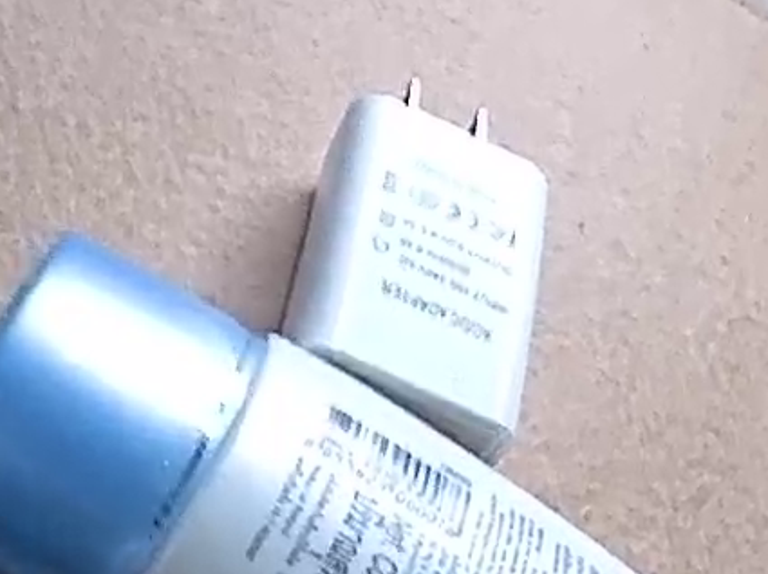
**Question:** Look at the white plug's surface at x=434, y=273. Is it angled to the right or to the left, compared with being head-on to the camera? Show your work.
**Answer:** Normal (right, down, forward): [0.37, -0.50, -0.78]
Result: Right.

